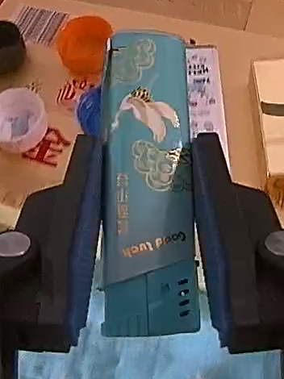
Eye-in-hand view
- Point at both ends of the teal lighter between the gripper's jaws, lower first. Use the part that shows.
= [146, 336] and [148, 31]
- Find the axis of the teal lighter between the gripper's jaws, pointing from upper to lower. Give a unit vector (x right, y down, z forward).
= (-0.01, 0.97, -0.25)
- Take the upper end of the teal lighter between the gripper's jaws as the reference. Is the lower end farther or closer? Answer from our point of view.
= closer
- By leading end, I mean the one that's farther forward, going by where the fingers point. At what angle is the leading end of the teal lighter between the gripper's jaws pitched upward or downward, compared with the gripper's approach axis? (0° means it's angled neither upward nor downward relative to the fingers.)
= 41° up
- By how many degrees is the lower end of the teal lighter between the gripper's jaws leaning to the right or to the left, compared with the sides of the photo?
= 0°
